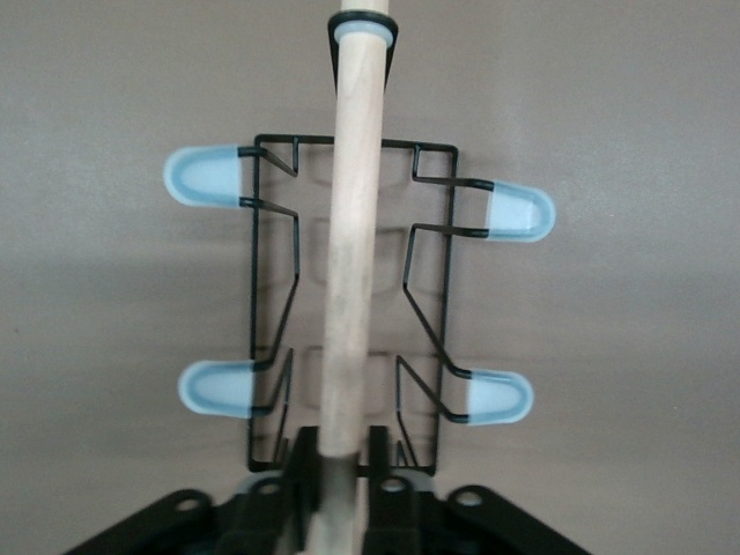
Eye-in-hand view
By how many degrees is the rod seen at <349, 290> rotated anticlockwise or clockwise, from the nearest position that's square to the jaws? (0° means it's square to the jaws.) Clockwise by 5°
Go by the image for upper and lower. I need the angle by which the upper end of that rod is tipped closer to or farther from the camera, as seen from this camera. Closer by 7°
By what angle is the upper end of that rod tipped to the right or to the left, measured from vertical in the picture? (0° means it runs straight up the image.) Right by 3°
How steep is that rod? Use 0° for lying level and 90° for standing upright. 2°
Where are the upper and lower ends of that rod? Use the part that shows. <363, 32> and <334, 554>
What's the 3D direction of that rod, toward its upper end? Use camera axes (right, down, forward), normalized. [0.06, -1.00, -0.06]
